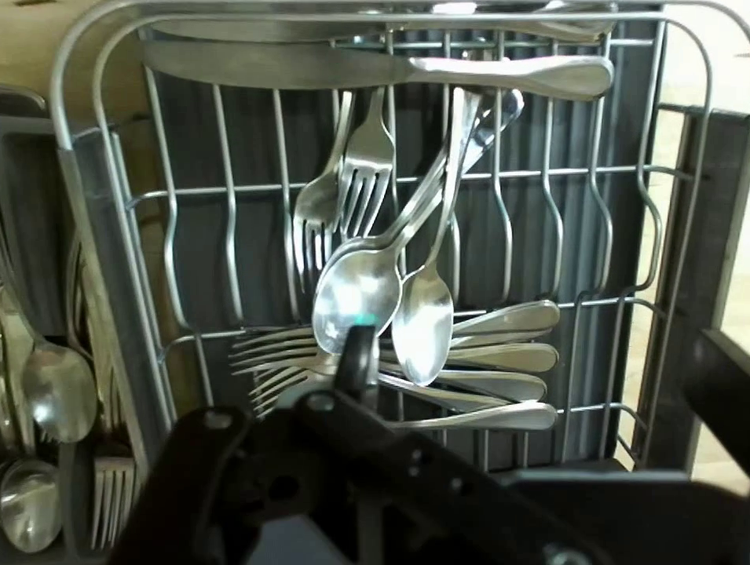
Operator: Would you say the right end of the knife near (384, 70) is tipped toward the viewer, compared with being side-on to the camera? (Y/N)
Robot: N
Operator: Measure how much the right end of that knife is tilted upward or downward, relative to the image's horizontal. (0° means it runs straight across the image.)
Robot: Downward by 2°.
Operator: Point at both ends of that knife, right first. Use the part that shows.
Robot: (612, 79) and (143, 61)
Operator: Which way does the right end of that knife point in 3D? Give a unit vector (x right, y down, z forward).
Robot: (0.99, -0.03, 0.11)
